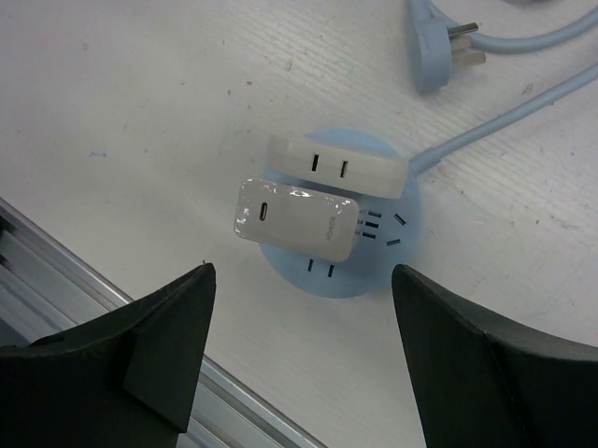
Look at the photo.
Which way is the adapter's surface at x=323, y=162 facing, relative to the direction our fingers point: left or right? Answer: left
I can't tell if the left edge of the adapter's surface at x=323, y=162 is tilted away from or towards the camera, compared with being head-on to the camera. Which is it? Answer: away
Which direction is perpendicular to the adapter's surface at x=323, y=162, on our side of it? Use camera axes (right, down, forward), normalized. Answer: x=-0.25, y=0.16, z=-0.95
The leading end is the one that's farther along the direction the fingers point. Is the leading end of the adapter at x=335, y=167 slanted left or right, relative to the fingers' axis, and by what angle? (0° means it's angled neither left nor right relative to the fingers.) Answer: 74° left
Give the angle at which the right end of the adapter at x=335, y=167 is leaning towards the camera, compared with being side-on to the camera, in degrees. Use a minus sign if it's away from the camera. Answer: 7
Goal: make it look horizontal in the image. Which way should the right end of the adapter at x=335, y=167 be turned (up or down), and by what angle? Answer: turn it 12° up
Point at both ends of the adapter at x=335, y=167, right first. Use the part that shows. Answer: x=406, y=182 and x=266, y=152
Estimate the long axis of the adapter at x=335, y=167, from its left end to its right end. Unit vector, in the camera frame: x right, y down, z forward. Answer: x=0.96, y=0.23, z=-0.19
